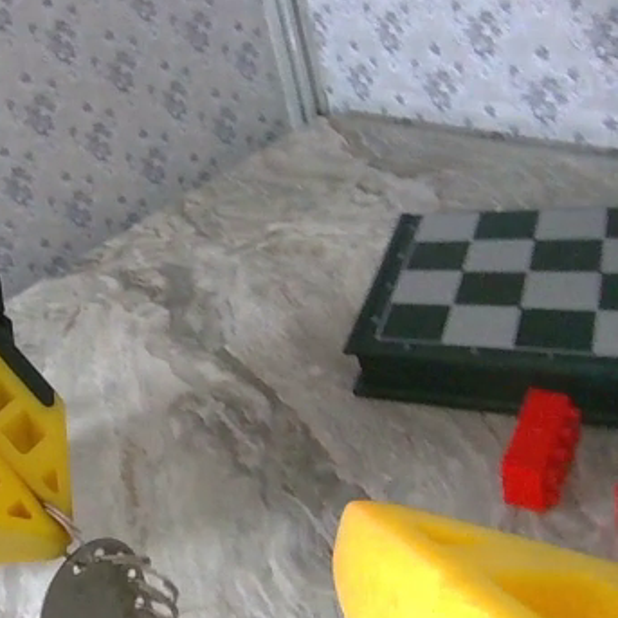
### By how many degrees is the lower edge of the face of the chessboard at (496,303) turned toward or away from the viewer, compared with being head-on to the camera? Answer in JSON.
{"direction": "toward", "degrees": 52}

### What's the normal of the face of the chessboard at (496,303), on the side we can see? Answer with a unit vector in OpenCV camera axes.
(-0.19, -0.78, -0.60)

